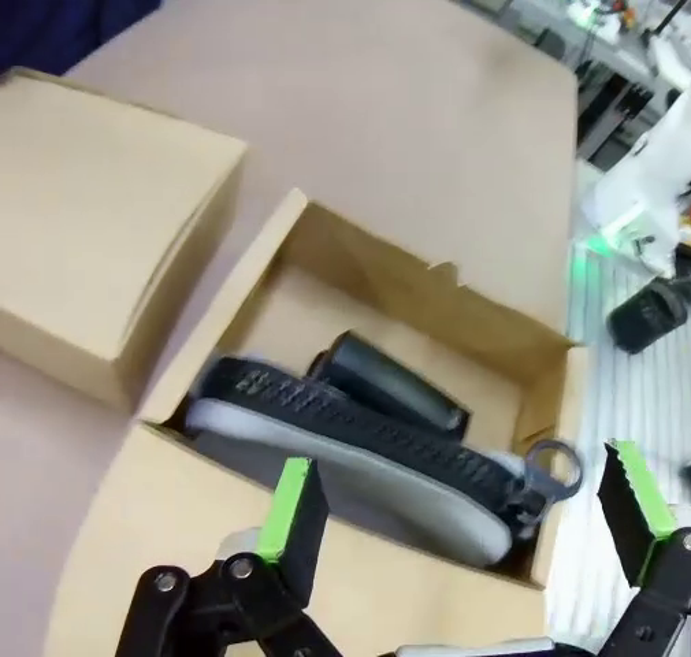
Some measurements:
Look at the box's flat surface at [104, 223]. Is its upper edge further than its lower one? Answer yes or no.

Yes

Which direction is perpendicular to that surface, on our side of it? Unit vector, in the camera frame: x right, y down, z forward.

[0.25, -0.48, -0.84]

